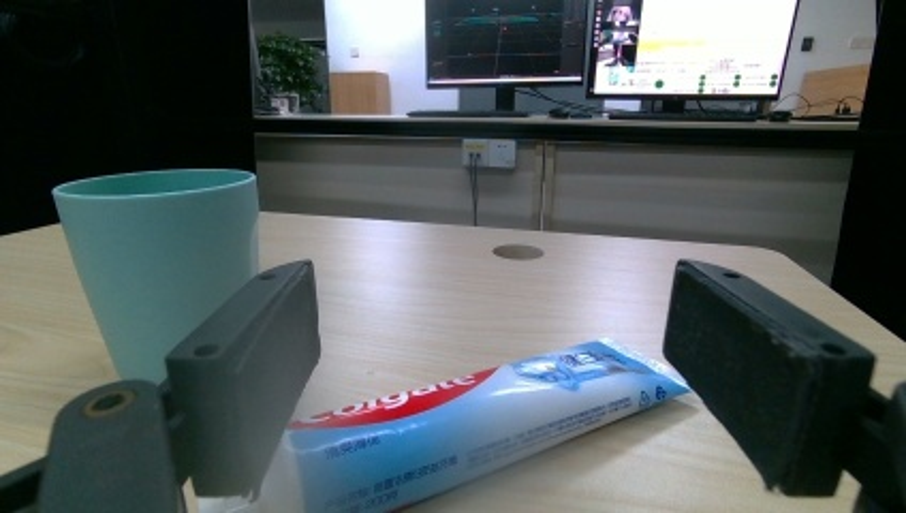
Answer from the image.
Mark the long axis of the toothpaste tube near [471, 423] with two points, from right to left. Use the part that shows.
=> [673, 357] and [257, 491]
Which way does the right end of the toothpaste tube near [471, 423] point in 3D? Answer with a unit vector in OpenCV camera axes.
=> x=0.84, y=-0.07, z=0.53
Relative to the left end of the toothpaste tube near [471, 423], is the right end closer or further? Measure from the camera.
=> further
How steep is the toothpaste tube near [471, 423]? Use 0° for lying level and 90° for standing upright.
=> 5°
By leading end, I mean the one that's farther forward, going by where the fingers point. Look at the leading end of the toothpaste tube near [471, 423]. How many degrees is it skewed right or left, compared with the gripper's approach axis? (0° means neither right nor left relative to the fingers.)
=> right by 58°
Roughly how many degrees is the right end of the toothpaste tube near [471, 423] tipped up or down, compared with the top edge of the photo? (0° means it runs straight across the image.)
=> up by 18°
